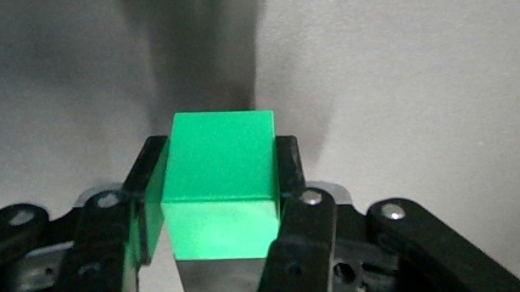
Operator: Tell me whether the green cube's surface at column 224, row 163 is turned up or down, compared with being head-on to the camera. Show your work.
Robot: Normal (right, down, forward): (0.02, -0.61, -0.79)
Result: up
